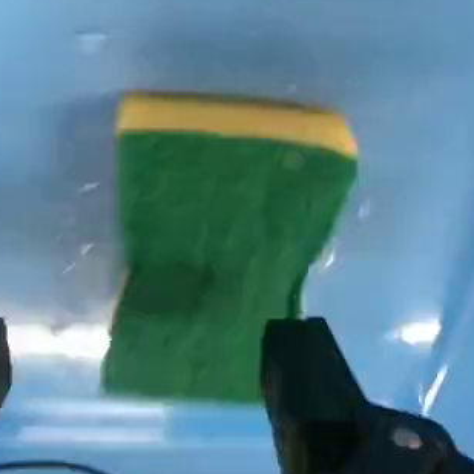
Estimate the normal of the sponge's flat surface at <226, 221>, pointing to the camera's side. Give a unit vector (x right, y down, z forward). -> (0.09, 0.58, -0.81)
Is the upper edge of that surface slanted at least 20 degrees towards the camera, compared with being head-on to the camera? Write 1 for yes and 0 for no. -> 1
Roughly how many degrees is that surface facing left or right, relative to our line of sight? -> 5 degrees right
